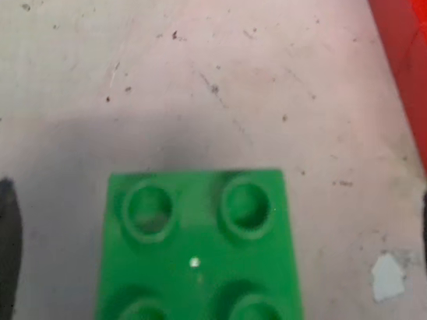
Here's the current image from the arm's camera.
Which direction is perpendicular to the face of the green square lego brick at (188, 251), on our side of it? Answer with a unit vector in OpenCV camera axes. [0.02, -0.33, -0.95]
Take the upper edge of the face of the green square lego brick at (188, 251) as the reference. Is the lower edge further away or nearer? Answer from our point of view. Nearer.
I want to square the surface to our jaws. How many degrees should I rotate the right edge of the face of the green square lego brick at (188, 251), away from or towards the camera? Turn it 2° towards the camera.
